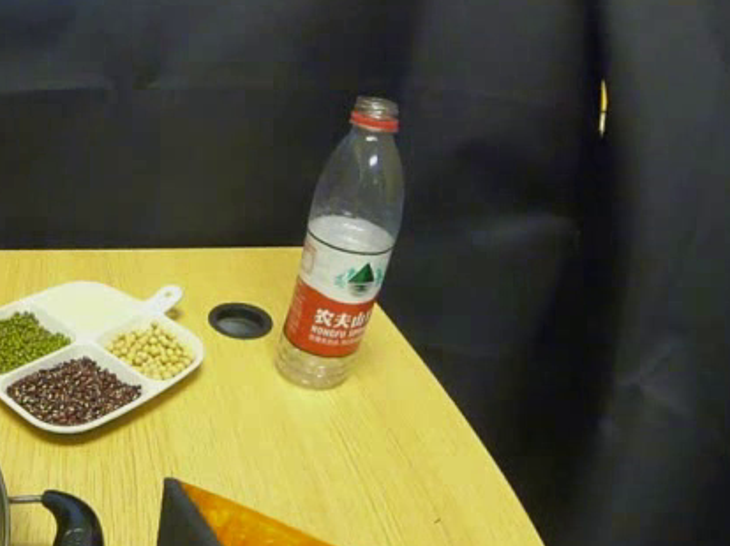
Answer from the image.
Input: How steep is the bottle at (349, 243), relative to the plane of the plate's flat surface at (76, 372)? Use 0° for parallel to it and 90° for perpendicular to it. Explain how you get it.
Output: Ends: upper (373, 97); lower (307, 386)
Axis, lower to upper (right, down, forward): (0.23, -0.93, -0.29)
Other normal: (0.23, -0.86, -0.46)
Result: 80°
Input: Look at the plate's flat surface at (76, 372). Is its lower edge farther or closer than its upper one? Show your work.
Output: Normal (right, down, forward): (0.23, -0.86, -0.46)
Result: Closer
